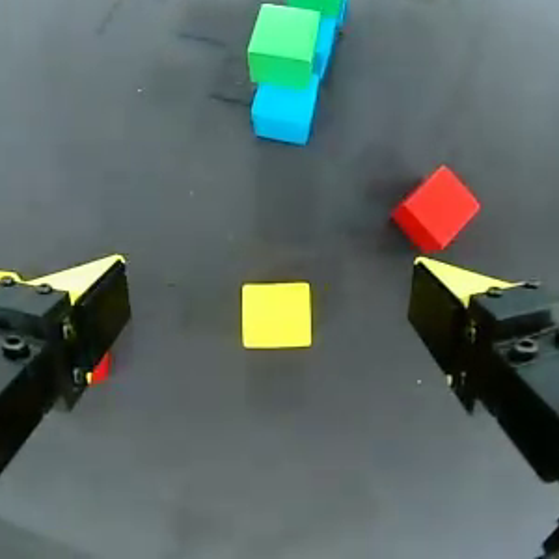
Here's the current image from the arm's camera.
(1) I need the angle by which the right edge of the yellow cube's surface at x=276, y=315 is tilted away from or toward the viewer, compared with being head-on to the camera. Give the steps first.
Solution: Normal (right, down, forward): (-0.03, -0.05, -1.00)
Result: 2 deg toward the viewer
